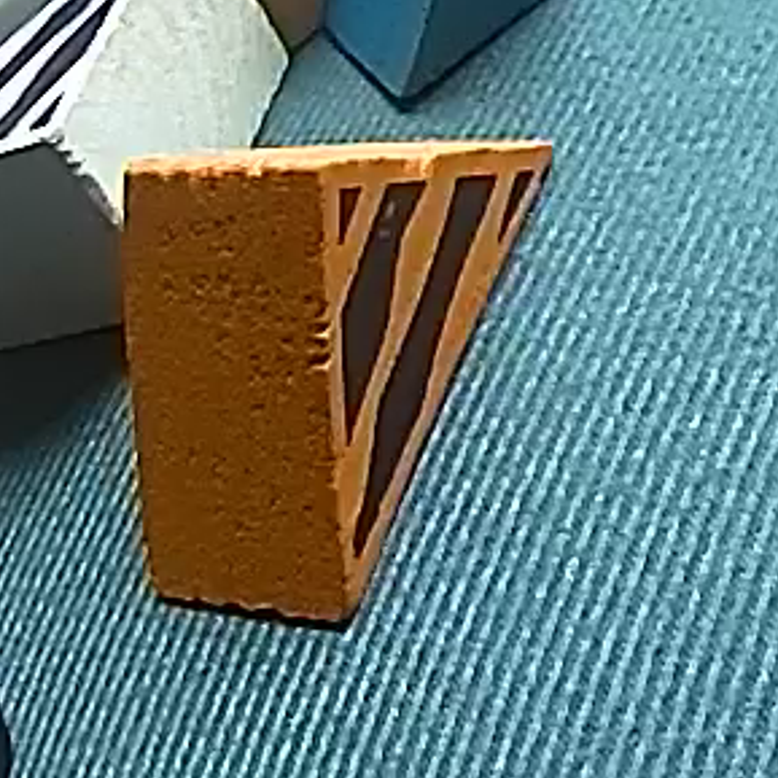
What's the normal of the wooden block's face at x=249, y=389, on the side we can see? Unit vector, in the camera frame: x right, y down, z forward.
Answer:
x=-0.61, y=0.15, z=-0.78
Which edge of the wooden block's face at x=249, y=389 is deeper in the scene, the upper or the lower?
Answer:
lower
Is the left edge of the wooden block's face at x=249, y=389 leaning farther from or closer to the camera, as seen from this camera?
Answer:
farther
